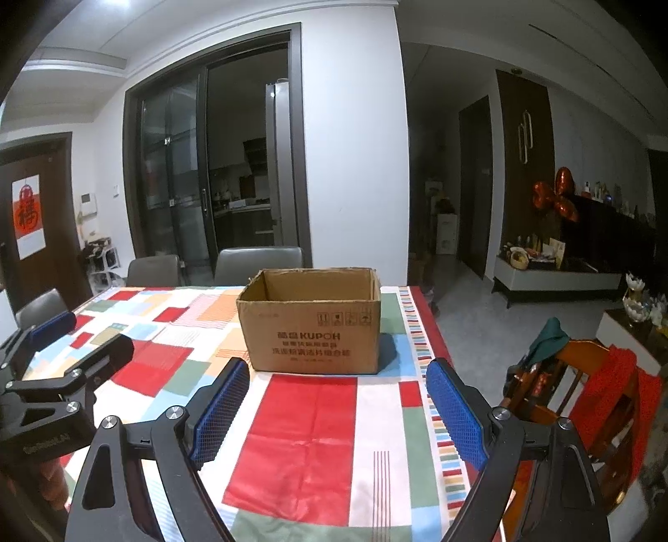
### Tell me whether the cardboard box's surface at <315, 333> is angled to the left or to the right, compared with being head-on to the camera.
to the left

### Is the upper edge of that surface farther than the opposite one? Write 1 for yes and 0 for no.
0

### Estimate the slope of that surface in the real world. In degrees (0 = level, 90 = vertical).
89 degrees

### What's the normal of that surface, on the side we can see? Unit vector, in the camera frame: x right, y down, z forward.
[-0.08, 0.36, -0.93]

